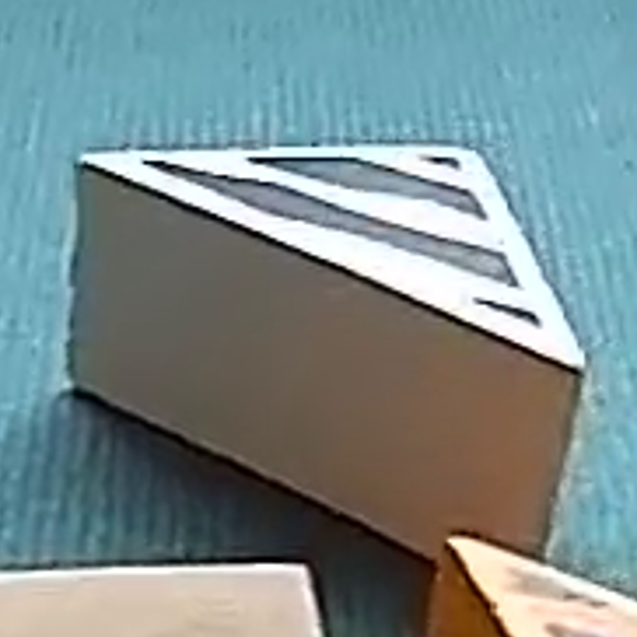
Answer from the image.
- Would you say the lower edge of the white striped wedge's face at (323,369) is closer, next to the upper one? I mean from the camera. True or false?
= False
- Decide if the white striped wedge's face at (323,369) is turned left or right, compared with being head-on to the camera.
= Left
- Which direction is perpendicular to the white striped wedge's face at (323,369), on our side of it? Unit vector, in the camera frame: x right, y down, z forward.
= [-0.55, 0.41, -0.73]
